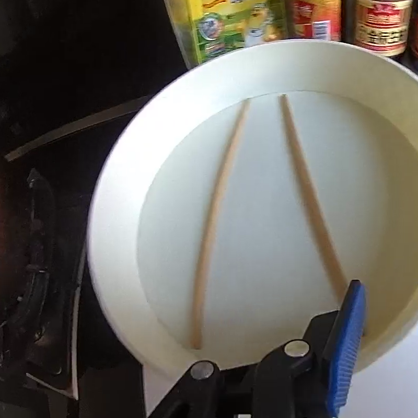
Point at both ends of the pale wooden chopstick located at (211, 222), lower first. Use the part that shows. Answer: (194, 348) and (248, 100)
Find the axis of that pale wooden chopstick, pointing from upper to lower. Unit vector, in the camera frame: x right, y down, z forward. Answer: (-0.23, 0.88, -0.42)
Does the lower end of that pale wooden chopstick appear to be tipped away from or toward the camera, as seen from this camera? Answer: toward the camera
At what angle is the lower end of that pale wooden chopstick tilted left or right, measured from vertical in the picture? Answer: left by 12 deg
